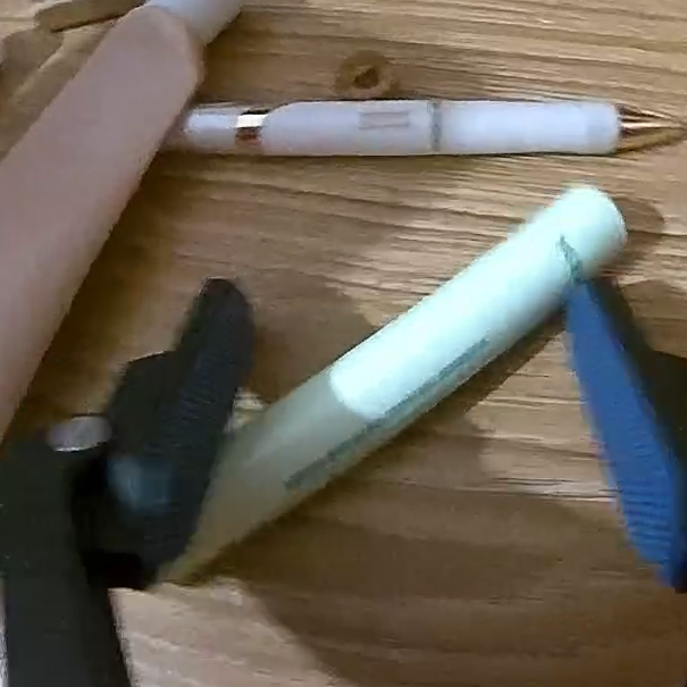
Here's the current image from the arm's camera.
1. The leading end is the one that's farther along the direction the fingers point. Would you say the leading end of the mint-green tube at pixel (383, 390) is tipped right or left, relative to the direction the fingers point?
right
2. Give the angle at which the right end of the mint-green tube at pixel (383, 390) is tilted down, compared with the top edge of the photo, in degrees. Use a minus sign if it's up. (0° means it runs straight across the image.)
-38
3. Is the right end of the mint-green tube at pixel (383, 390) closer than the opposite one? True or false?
false
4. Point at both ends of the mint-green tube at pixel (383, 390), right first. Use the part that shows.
(611, 197) and (143, 561)
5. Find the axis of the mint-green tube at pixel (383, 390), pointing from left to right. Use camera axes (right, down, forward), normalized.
(0.79, -0.60, 0.14)
